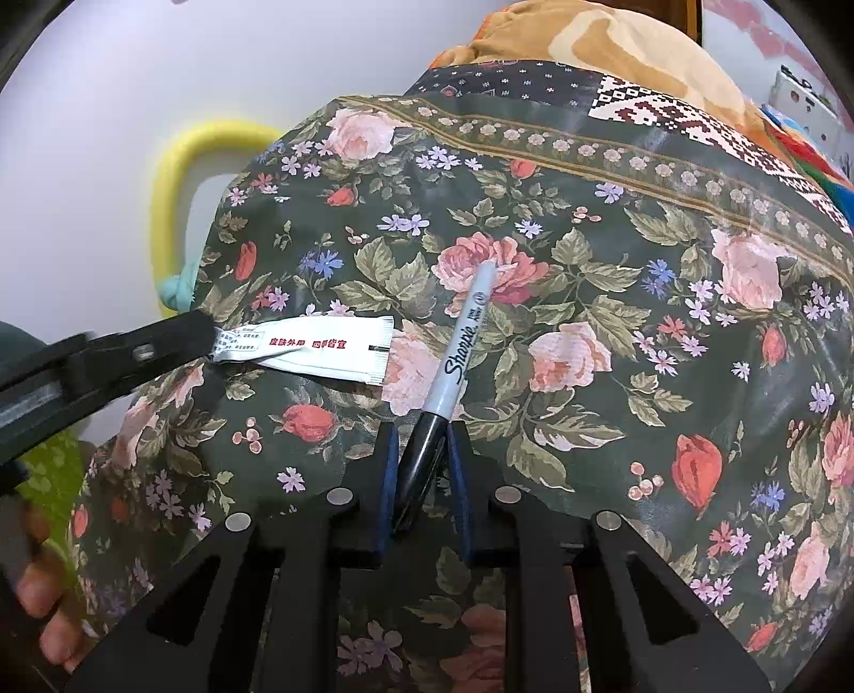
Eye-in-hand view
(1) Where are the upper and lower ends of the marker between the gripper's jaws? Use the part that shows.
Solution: [490, 259] and [392, 531]
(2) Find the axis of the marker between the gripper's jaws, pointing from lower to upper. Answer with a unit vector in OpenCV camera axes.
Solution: [0.33, -0.81, 0.48]
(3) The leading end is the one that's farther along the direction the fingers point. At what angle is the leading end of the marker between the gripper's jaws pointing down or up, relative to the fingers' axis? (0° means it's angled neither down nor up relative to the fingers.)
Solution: up by 46°
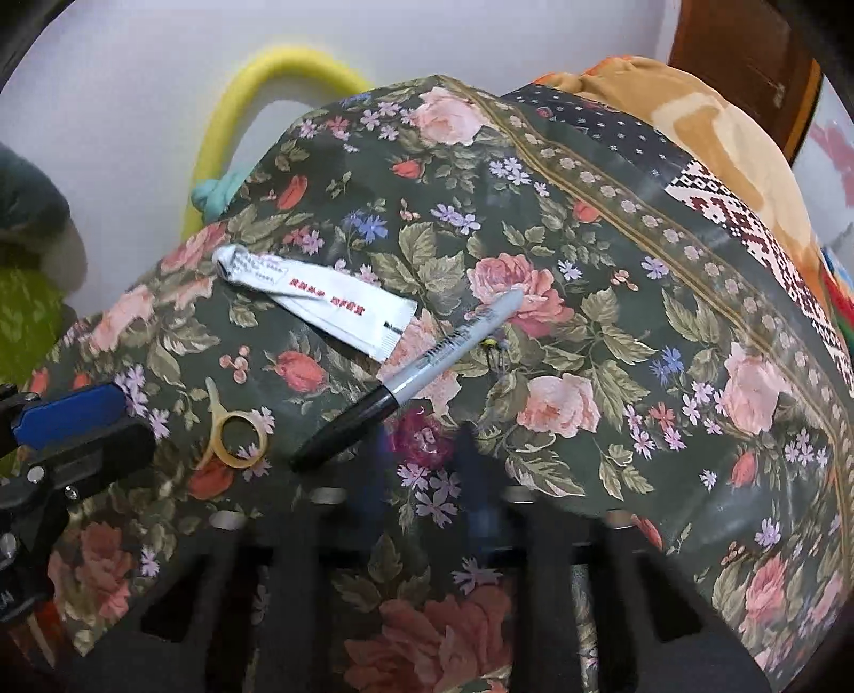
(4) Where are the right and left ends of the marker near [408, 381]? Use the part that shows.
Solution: [523, 292] and [292, 467]
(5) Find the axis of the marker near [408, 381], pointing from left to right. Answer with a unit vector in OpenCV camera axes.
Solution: [0.74, -0.54, 0.39]
